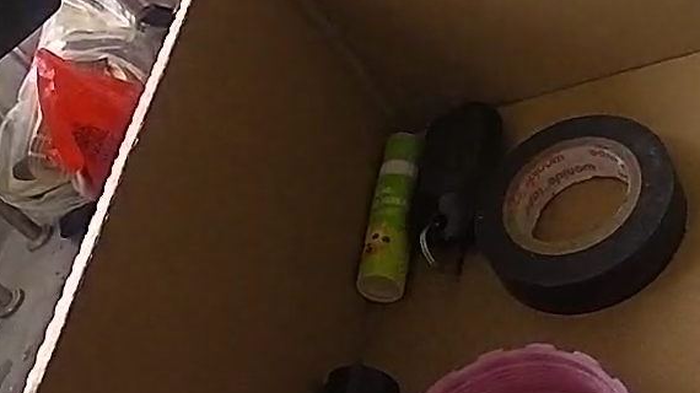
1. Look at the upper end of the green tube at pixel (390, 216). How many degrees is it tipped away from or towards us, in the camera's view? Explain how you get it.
Ends: upper (404, 131); lower (376, 302)
Axis, lower to upper (right, down, forward): [0.16, -0.79, 0.59]
Result: 36° away
